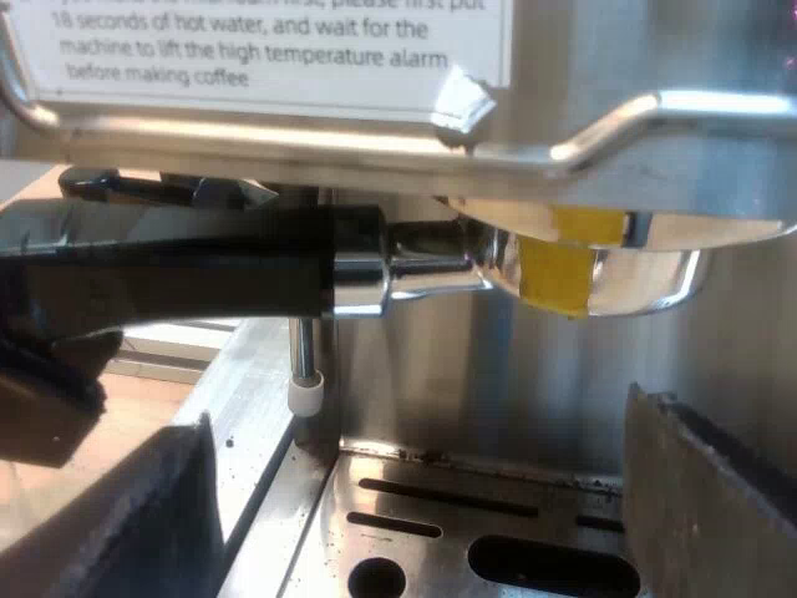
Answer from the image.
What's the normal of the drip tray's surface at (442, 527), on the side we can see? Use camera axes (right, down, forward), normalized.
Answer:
(-0.02, -0.83, -0.56)
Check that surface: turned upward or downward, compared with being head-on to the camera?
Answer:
upward
